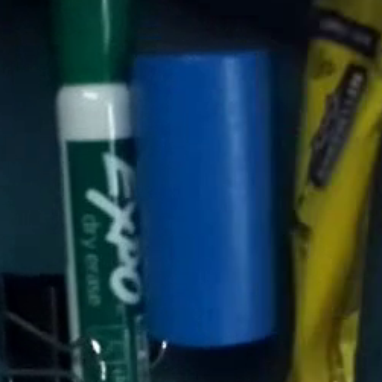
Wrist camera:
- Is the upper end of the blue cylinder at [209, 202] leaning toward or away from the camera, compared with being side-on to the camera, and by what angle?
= Toward by 11°
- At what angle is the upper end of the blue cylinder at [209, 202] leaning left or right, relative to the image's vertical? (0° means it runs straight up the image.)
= Left by 2°
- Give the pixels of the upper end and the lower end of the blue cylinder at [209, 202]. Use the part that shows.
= [205, 50] and [213, 349]
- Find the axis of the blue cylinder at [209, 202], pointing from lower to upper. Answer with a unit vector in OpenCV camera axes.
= x=-0.04, y=-0.98, z=-0.17
